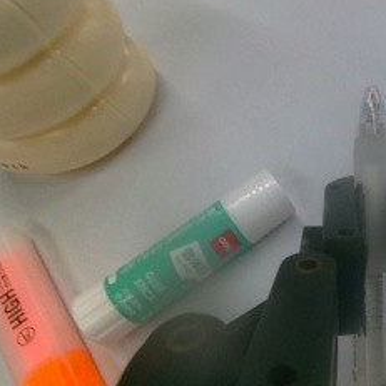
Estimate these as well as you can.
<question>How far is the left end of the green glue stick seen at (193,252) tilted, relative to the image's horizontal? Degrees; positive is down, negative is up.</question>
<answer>35</answer>
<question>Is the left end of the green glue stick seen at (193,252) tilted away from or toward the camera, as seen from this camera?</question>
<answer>away</answer>
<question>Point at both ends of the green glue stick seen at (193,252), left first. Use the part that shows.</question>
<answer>(81,331) and (282,189)</answer>
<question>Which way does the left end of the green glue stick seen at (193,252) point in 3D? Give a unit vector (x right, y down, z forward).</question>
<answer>x=-0.81, y=0.58, z=0.10</answer>
